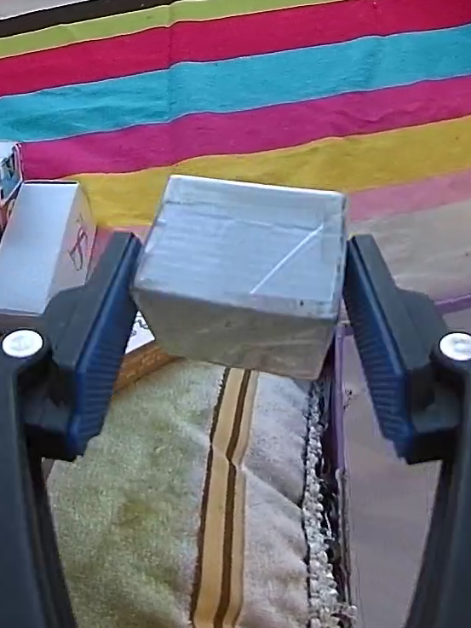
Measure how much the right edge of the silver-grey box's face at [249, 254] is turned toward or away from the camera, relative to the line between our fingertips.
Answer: toward by 3°
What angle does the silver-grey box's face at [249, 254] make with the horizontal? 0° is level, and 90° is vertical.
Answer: 6°
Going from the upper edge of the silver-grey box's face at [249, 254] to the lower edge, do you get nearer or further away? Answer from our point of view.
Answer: nearer
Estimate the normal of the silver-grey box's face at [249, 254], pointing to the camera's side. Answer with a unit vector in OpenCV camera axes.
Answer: [-0.07, -0.38, -0.92]
